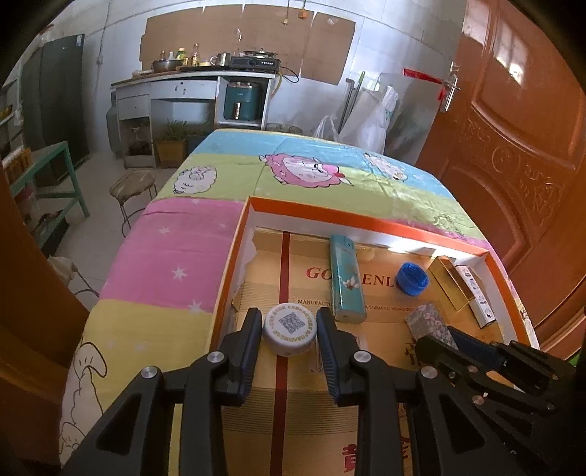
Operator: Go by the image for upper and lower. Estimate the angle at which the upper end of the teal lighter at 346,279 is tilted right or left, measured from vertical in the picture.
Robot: left by 5 degrees
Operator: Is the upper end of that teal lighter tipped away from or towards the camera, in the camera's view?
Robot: away
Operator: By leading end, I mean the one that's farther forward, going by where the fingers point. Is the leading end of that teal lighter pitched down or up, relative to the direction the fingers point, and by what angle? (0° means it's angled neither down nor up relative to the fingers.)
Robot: up by 28 degrees
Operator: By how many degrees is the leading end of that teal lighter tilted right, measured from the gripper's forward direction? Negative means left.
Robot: 7
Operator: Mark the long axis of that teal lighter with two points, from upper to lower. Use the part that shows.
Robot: 341,234 and 349,324
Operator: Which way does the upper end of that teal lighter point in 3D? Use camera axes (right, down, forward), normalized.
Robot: (0.10, -0.62, 0.78)
